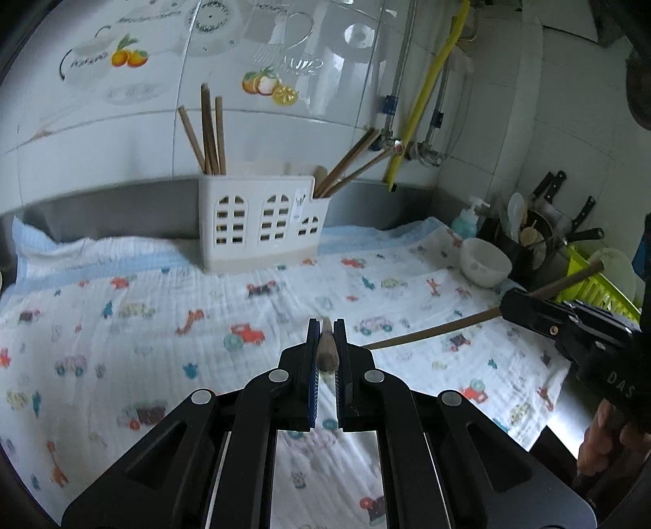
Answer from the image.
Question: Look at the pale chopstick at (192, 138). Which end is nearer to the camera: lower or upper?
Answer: The upper end.

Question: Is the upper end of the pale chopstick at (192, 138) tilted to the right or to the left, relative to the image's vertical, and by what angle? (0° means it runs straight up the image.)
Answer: To the left by 21 deg.

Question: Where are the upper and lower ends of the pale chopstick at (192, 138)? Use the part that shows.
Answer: (180, 106) and (206, 171)

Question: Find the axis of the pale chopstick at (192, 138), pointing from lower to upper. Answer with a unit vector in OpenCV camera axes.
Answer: [-0.01, -0.49, -0.87]

